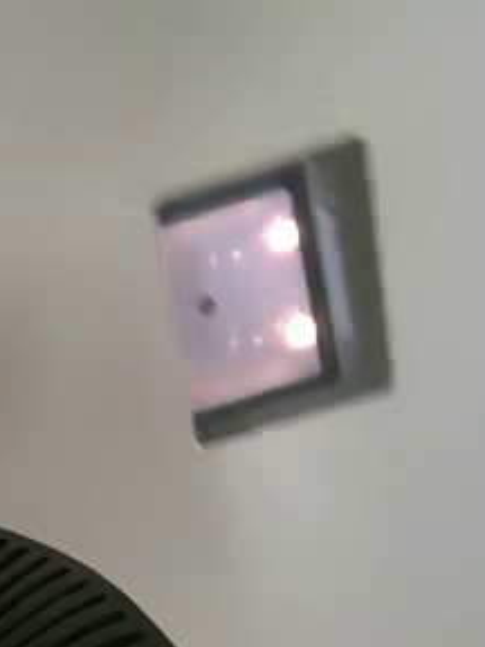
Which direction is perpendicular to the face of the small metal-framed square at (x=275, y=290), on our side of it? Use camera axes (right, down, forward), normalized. (0.47, 0.07, -0.88)
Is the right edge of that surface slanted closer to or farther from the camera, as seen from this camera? farther
